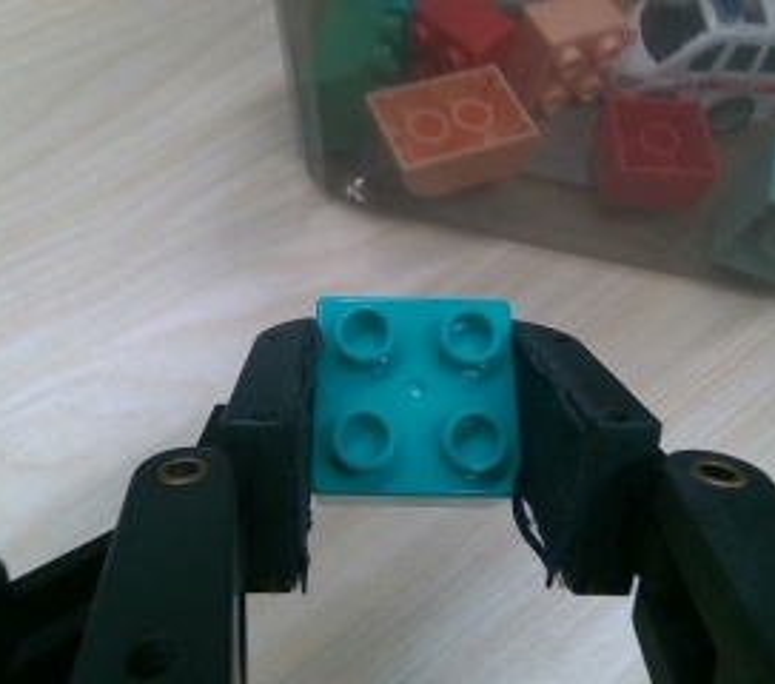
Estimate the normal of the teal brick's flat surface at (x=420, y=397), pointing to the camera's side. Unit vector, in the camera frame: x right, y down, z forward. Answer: x=0.06, y=-0.33, z=-0.94
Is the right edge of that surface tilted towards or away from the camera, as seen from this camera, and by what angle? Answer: Away from the camera by 7°
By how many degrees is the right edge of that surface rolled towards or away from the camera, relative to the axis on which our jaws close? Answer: Away from the camera by 1°
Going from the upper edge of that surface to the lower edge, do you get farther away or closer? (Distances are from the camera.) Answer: Closer
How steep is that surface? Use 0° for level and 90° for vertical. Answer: 6°
